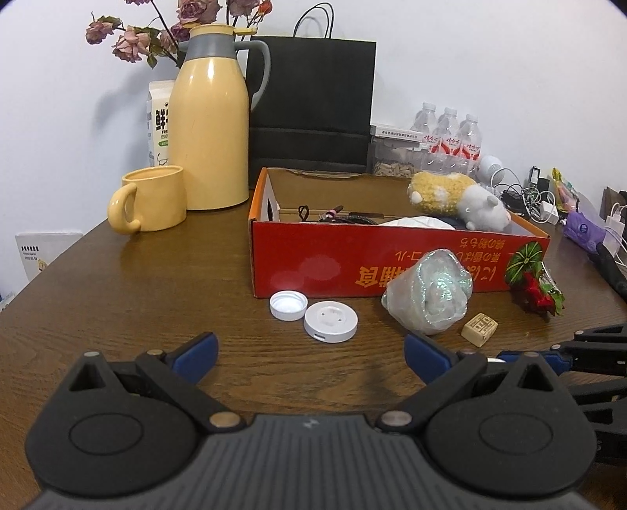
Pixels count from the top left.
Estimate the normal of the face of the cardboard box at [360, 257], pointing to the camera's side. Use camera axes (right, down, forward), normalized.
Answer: x=0.11, y=0.50, z=-0.86
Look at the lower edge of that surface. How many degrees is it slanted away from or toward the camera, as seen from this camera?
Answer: 31 degrees away
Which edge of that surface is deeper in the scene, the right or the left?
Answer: right
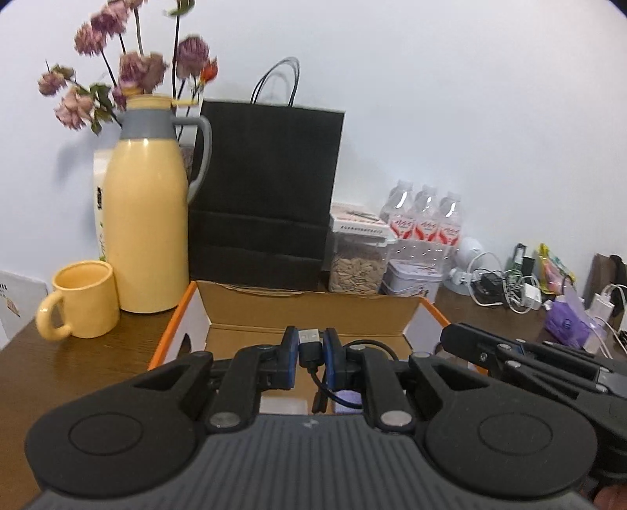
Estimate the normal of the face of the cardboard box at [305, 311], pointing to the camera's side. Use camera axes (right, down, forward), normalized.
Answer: x=0.13, y=0.35, z=-0.93
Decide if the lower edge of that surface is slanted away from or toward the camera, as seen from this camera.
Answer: away
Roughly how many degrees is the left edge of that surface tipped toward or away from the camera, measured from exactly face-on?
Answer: 7 degrees toward
